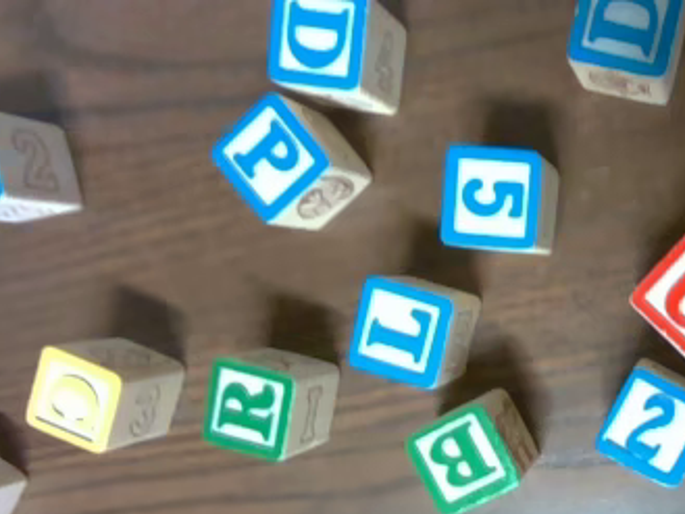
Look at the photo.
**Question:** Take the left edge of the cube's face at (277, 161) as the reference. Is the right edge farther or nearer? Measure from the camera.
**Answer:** nearer

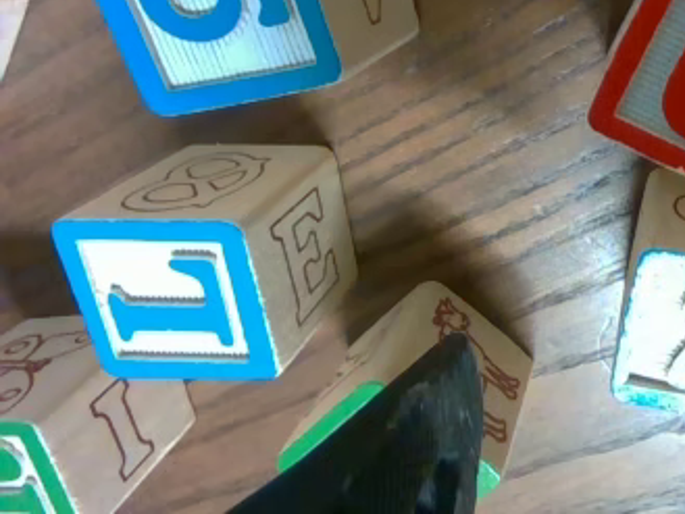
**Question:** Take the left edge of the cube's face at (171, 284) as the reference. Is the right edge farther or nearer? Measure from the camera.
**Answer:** nearer

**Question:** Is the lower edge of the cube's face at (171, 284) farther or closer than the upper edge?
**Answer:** farther

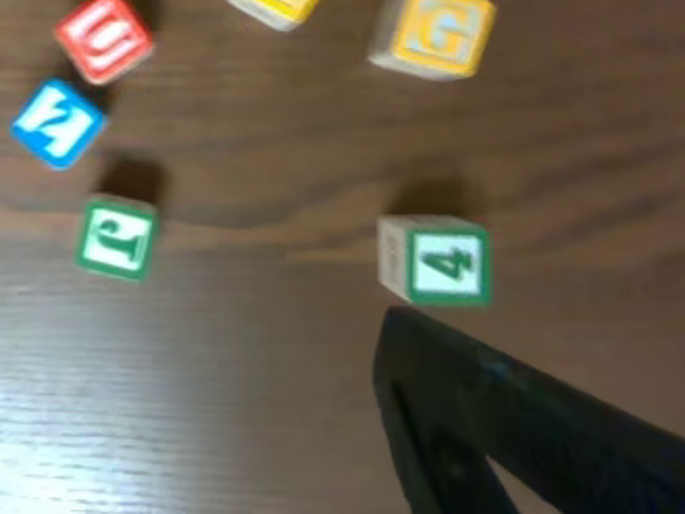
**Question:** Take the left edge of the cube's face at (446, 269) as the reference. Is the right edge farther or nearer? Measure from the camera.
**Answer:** farther

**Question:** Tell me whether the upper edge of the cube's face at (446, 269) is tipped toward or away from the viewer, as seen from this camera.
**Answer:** toward

